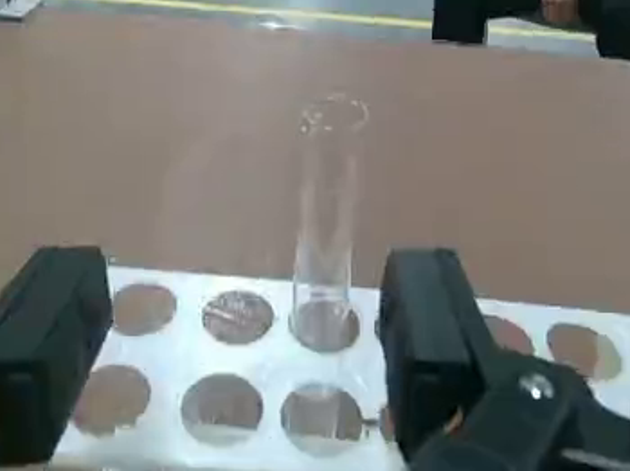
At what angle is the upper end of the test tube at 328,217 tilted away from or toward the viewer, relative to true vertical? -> toward by 5°
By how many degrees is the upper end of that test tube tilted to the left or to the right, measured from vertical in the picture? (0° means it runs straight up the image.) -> right by 5°
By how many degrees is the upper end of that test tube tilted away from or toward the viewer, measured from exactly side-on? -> toward by 45°
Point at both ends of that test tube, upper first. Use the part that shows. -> 340,94 and 316,351
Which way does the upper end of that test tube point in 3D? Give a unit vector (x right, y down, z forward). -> [0.06, -0.71, -0.70]
